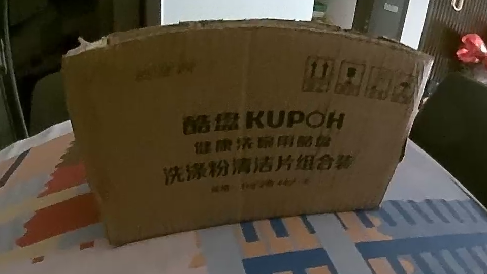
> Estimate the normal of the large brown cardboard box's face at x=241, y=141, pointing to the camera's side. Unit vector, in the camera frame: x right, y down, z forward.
(0.18, 0.42, -0.89)
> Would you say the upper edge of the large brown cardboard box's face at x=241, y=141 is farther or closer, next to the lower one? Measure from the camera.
Closer.
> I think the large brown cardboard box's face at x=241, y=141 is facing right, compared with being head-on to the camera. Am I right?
Yep.
